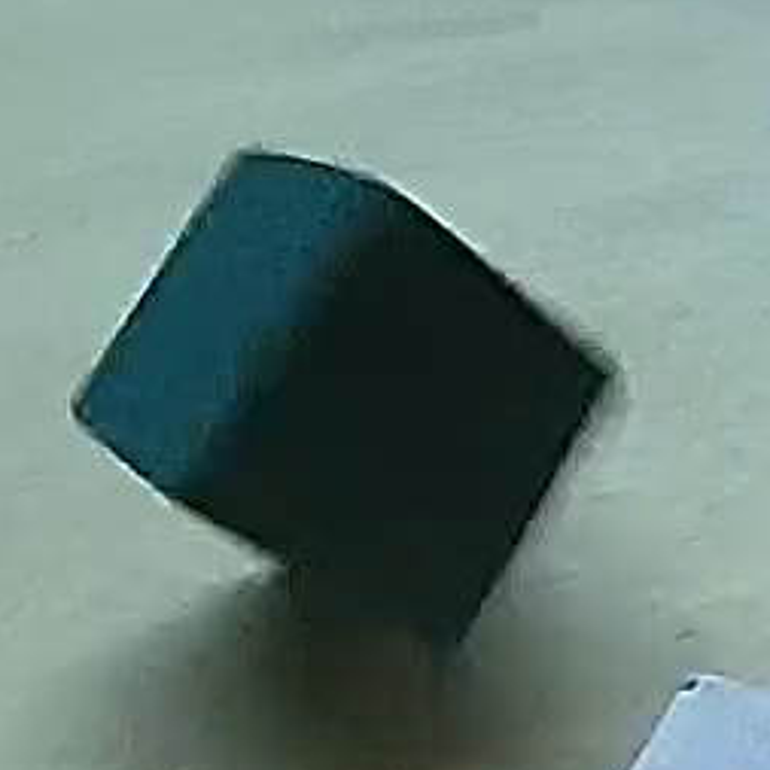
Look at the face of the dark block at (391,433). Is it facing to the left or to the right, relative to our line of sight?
right

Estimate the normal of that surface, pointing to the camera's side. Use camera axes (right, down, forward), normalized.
[0.53, 0.28, -0.80]

